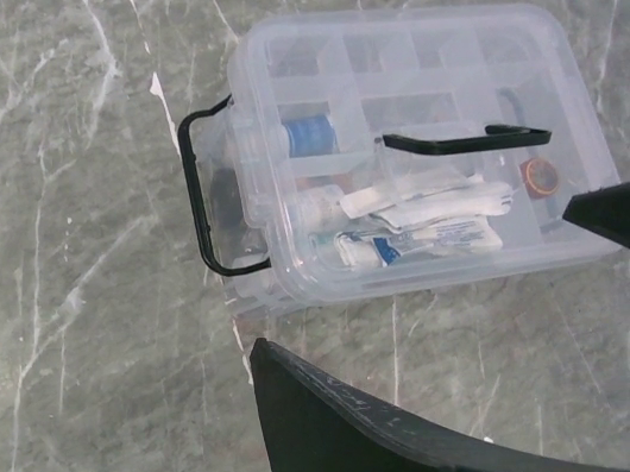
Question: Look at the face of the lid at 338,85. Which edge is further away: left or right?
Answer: the right edge

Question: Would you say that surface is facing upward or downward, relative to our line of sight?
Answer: upward

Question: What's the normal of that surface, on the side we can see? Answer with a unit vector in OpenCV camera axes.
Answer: x=0.48, y=-0.23, z=-0.84

